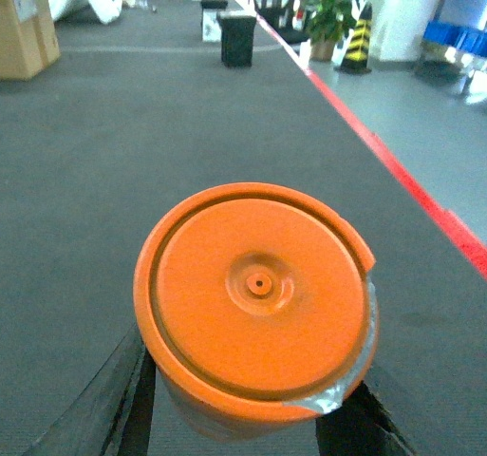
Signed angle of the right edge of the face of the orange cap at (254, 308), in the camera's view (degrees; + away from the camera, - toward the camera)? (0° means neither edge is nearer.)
8

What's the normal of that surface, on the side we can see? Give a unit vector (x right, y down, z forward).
[0.11, -0.28, -0.95]

